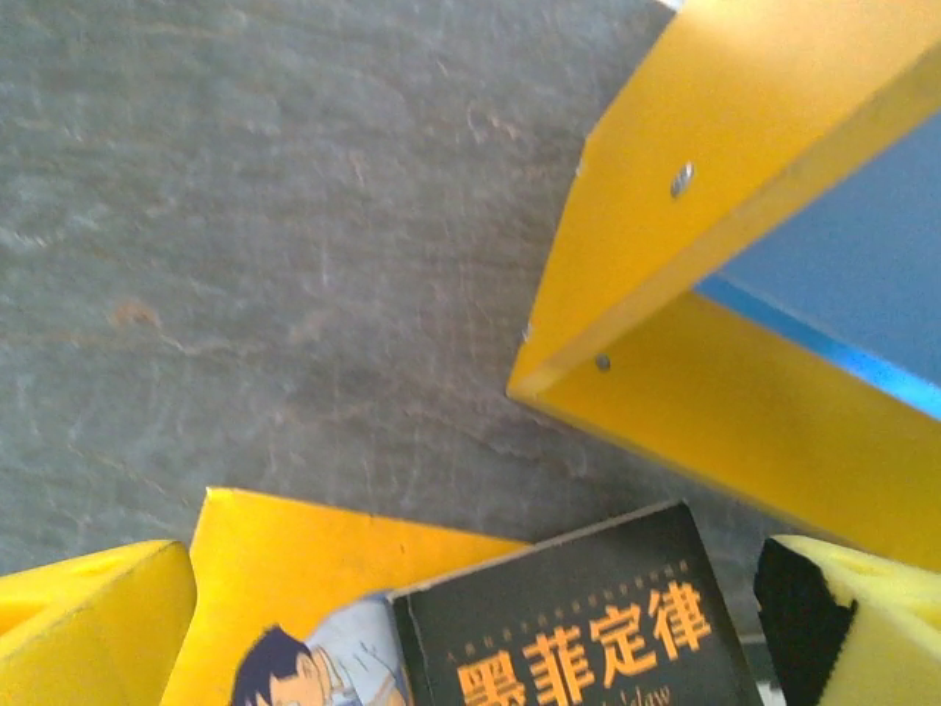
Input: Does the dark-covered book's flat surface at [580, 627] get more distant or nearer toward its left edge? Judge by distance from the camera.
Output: nearer
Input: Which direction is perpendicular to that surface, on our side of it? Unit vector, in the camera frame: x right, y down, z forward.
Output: (0.29, -0.33, -0.90)
